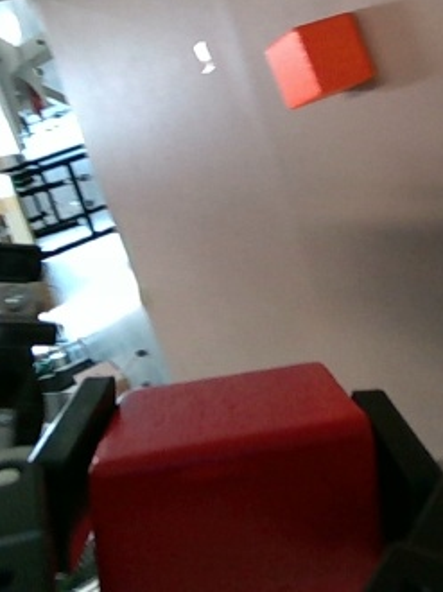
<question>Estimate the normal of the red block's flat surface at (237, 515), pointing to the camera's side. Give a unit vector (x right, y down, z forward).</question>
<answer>[0.09, 0.16, -0.98]</answer>
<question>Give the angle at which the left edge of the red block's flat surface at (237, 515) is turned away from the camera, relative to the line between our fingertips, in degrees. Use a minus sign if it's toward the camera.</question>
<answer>-10</answer>
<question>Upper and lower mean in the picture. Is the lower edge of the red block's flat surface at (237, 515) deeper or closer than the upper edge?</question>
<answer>Deeper.</answer>
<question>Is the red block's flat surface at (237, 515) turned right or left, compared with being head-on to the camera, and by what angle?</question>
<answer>8 degrees right.</answer>
